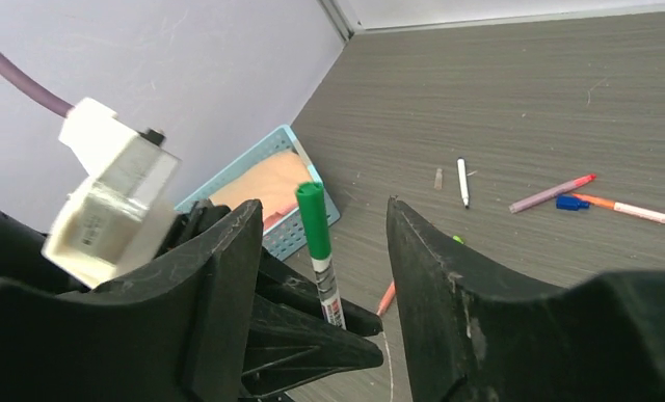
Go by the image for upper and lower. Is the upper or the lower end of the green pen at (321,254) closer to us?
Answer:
upper
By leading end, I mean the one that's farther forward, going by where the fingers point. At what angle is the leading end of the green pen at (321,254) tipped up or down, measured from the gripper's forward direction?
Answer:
75° up
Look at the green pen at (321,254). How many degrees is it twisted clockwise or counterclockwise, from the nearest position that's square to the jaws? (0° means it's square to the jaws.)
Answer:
7° counterclockwise
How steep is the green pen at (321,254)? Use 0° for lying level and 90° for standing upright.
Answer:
64°
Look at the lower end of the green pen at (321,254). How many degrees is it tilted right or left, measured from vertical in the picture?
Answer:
11° right
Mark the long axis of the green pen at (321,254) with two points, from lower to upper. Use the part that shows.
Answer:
(336,330) and (308,182)
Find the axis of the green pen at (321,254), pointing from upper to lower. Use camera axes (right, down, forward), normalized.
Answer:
x=0.11, y=0.75, z=0.65
